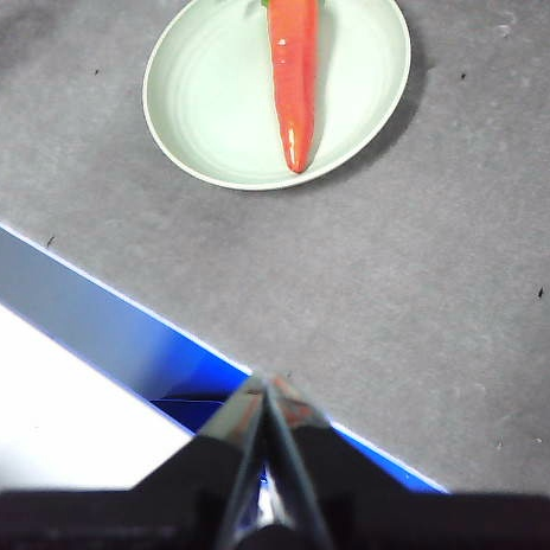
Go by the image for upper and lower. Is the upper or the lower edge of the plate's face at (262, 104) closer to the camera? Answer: Lower
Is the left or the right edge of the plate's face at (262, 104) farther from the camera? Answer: Left
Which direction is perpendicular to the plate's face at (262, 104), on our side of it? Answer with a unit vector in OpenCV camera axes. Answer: x=-0.24, y=-0.32, z=-0.92
